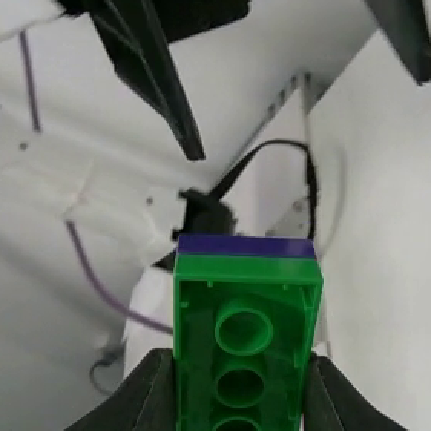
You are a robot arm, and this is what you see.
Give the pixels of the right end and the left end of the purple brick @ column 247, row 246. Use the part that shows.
column 315, row 249 and column 178, row 243

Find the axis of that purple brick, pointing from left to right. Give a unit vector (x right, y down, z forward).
(1.00, 0.04, -0.04)

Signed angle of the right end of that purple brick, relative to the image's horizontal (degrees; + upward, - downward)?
-2

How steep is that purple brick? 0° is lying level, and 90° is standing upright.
62°.

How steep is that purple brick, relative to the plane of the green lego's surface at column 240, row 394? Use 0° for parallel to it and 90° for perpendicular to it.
3°.

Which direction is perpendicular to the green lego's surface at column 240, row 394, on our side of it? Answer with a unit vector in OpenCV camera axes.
(0.00, 0.28, -0.96)

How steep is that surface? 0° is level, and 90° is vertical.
77°.

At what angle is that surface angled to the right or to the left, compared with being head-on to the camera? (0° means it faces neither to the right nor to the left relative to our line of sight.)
To the right by 3°.

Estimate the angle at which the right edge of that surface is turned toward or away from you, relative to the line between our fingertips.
Away from me by 3°.

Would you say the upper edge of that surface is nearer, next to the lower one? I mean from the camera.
Yes.

